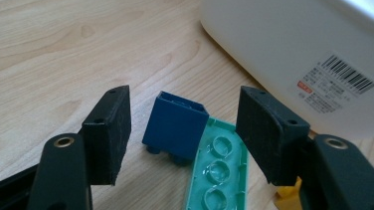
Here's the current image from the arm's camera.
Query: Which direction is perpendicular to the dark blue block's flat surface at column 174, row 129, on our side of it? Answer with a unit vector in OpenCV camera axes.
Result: (0.05, 0.20, -0.98)
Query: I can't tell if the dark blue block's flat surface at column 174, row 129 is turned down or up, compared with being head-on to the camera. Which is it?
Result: Down
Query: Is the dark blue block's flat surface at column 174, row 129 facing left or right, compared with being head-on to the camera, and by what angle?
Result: 0°
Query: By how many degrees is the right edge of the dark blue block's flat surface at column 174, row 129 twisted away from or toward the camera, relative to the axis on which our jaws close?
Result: Toward by 3°
